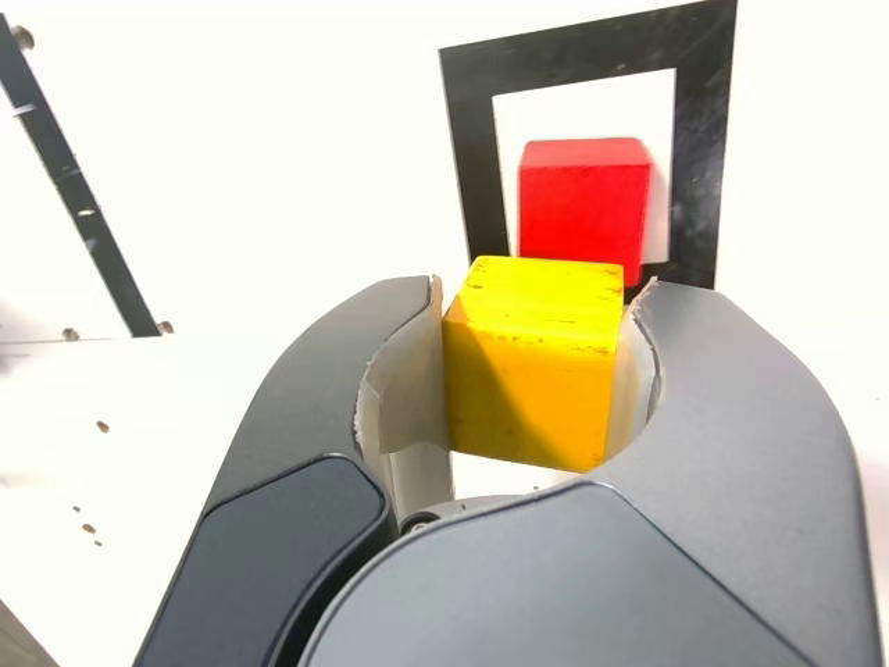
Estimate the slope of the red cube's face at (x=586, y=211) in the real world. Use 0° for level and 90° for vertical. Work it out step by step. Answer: Normal (right, down, forward): (-0.17, 0.48, -0.86)
Up: (-0.19, 0.50, -0.84)
Result: 2 degrees.
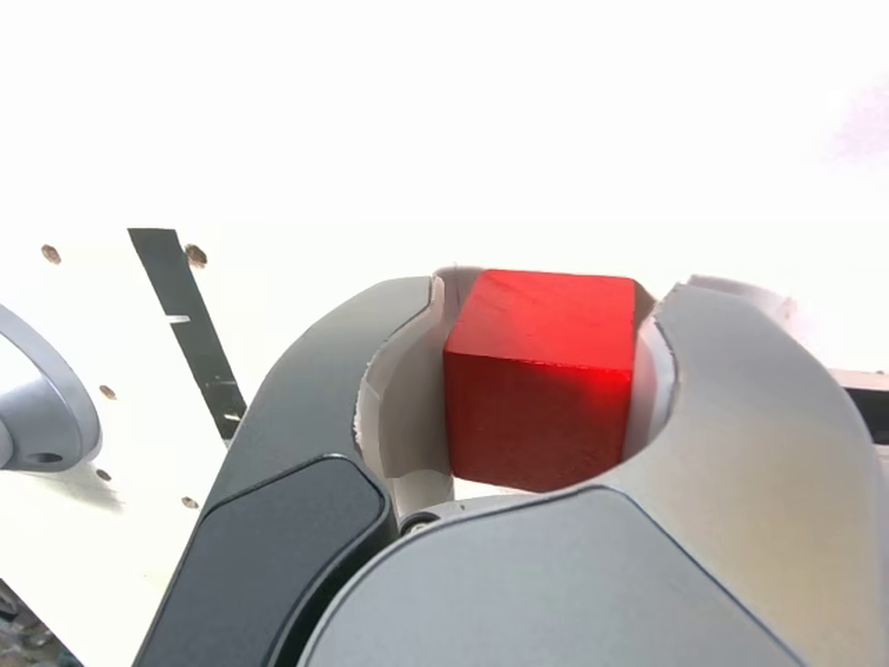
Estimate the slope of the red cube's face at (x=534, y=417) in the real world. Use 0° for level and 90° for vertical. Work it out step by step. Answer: Normal (right, down, forward): (-0.28, 0.47, -0.84)
Up: (-0.27, 0.55, -0.79)
Result: 5 degrees.
